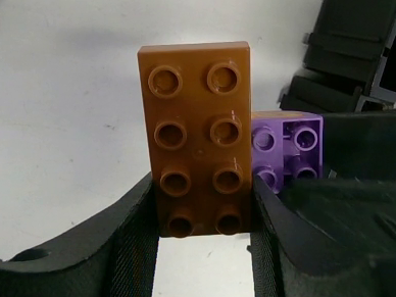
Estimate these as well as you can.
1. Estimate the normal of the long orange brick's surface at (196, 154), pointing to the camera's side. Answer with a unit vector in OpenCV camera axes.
x=0.01, y=0.40, z=-0.92
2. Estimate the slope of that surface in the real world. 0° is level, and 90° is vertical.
32 deg
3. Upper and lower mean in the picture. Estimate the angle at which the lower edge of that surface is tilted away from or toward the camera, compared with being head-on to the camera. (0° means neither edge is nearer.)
24 deg away
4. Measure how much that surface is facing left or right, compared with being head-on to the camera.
0 deg
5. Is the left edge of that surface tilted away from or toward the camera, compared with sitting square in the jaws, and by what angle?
4 deg toward
